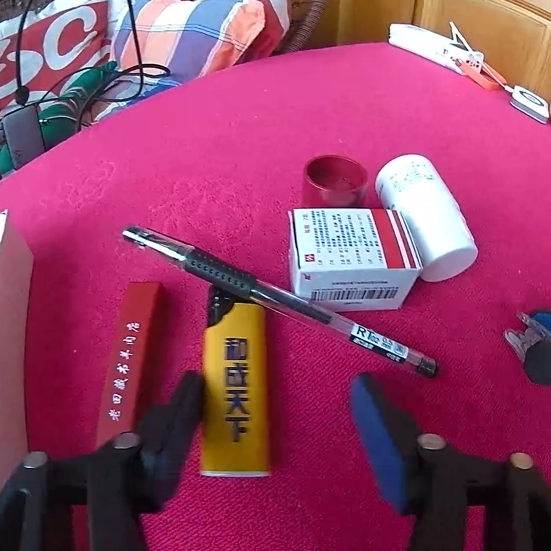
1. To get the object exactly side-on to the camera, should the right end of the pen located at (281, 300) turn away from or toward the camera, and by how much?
Turn it away from the camera by 3 degrees
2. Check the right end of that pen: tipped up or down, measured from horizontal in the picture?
Down
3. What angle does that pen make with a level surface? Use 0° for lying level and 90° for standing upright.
10 degrees
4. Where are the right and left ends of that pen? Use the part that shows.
(438, 371) and (123, 230)
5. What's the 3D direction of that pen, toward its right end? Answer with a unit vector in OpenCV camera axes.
x=0.91, y=0.40, z=-0.09
